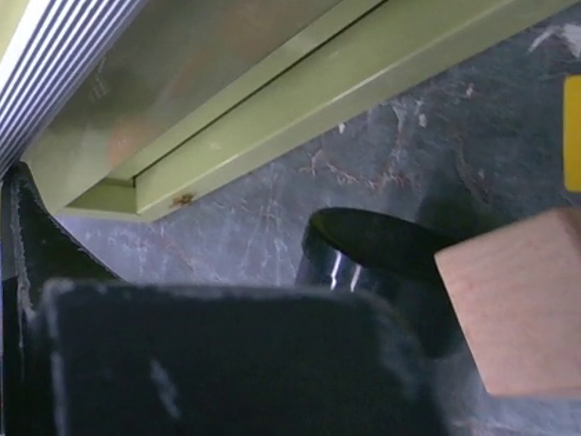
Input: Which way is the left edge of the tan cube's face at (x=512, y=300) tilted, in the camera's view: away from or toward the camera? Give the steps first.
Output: Normal (right, down, forward): [-0.80, -0.03, -0.59]
Result: away
